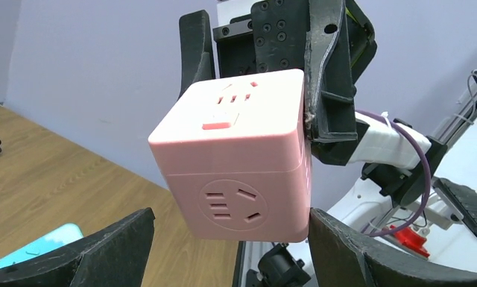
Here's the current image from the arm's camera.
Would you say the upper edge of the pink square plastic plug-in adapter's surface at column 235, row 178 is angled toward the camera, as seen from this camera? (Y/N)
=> Y
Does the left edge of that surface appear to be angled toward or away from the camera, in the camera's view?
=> Away.
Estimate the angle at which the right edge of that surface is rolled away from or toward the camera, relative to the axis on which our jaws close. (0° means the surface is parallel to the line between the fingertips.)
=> Toward by 12 degrees.
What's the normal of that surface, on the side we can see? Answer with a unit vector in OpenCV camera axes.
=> (-0.21, 0.55, -0.81)
